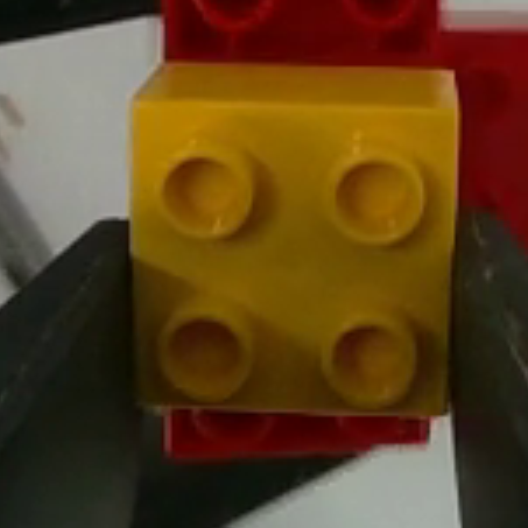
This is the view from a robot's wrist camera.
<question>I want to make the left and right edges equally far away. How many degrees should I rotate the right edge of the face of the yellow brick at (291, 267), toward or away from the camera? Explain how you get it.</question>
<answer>Normal (right, down, forward): (-0.10, 0.30, -0.95)
Result: Turn it 5° away from the camera.</answer>
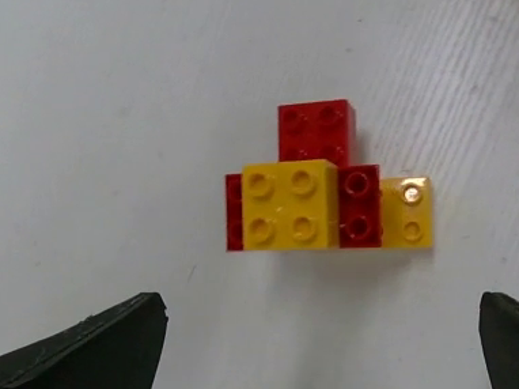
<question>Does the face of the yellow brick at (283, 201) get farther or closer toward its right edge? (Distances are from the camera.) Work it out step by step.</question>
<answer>Normal (right, down, forward): (-0.33, -0.08, -0.94)
Result: Closer.</answer>
